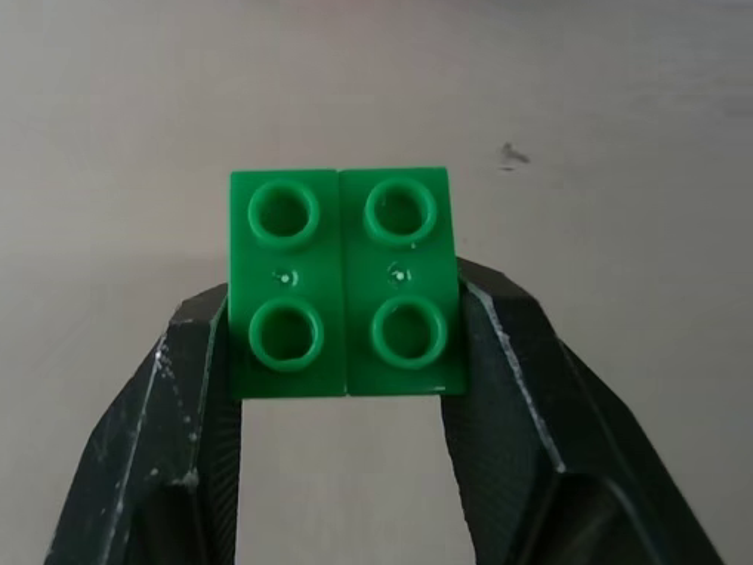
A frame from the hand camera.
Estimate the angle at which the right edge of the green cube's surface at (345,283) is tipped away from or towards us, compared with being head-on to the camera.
away by 4 degrees
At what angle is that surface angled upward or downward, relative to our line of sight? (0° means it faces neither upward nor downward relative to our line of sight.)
up by 8 degrees
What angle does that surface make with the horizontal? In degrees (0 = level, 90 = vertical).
13 degrees
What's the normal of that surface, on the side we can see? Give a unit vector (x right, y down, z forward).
x=0.11, y=-0.15, z=-0.98
